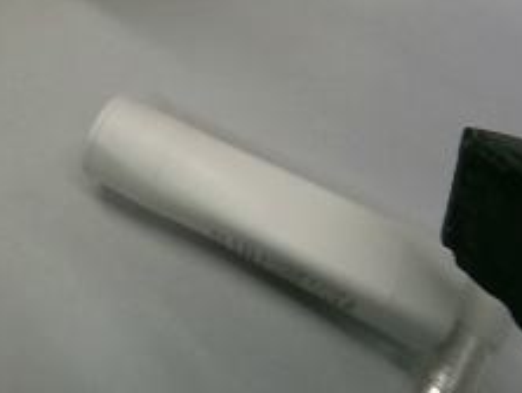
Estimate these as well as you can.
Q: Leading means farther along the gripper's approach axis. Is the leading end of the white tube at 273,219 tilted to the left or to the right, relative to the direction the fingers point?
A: To the left.
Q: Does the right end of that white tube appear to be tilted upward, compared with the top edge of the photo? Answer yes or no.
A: No.
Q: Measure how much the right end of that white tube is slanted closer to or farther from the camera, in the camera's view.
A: Closer to the camera by 3°.
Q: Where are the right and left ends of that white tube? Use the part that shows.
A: 504,336 and 93,127
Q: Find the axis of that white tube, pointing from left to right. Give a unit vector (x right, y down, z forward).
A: (0.89, 0.44, -0.08)
